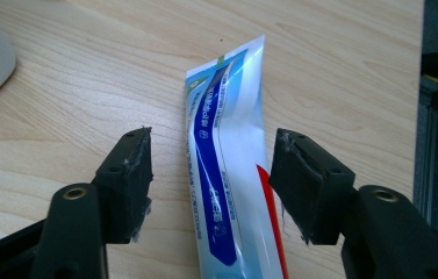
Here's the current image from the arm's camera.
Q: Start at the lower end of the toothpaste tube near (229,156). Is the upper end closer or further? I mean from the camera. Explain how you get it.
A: Ends: upper (219,42); lower (240,278)
Axis, lower to upper (right, down, forward): [-0.07, -0.92, 0.39]
Result: further
